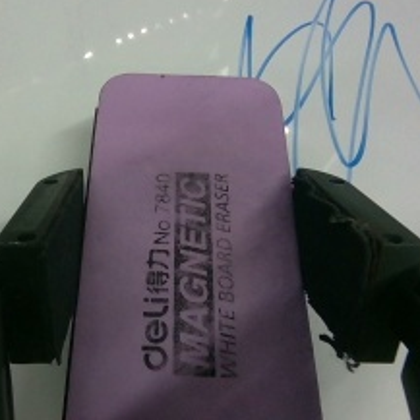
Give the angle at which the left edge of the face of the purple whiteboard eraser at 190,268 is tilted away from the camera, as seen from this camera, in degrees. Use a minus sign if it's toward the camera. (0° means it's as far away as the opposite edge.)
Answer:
-6
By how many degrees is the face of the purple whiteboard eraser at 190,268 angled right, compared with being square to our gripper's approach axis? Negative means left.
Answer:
0
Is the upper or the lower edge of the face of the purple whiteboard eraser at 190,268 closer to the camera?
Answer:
lower
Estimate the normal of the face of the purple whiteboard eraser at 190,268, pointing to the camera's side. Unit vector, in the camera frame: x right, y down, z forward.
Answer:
[0.13, -0.40, -0.91]
